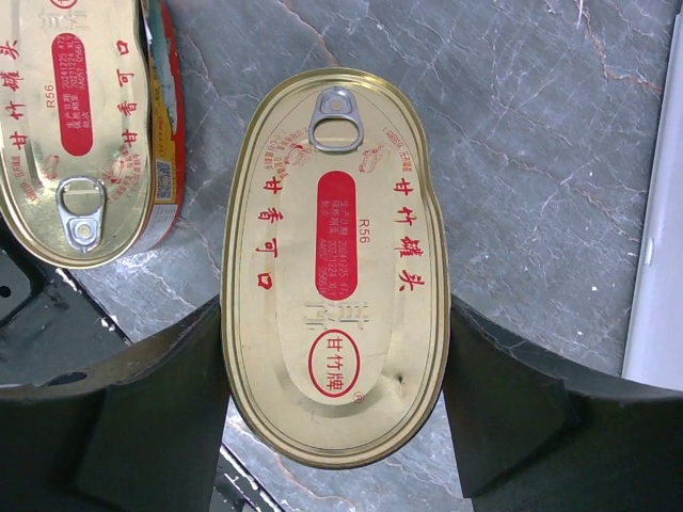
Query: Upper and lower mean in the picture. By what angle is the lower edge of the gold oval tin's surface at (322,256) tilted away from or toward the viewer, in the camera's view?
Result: toward the viewer by 13°
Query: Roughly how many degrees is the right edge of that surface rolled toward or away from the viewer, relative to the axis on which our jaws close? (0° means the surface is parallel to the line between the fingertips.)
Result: away from the viewer by 1°
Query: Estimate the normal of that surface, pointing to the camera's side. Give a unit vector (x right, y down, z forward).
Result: [0.03, -0.23, -0.97]
